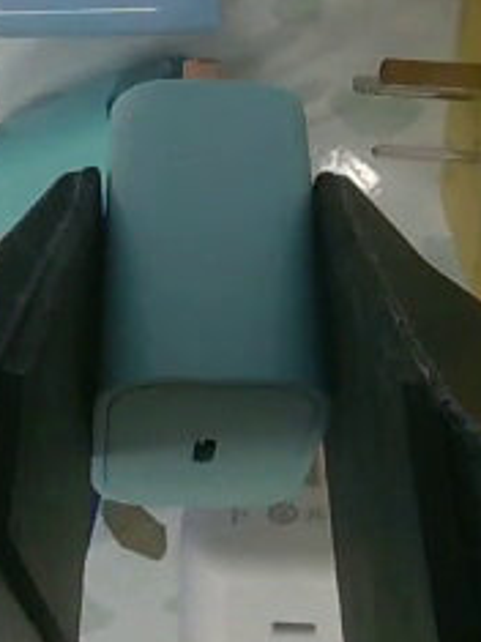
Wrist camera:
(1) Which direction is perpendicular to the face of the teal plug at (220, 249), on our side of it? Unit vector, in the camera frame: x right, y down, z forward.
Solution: [0.10, -0.46, -0.88]
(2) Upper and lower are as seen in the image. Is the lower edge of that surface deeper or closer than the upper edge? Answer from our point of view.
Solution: Closer.
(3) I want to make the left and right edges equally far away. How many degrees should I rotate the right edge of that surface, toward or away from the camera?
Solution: Turn it toward the camera by 5°.
